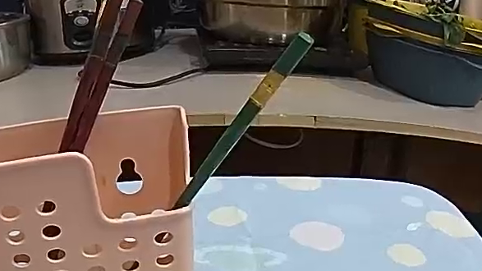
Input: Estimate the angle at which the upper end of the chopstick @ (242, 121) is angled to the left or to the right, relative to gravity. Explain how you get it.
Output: Ends: upper (308, 35); lower (176, 210)
Axis, lower to upper (right, down, forward): (0.53, -0.70, -0.47)
Up: (0.02, -0.93, -0.36)
Result: To the right by 32 degrees.
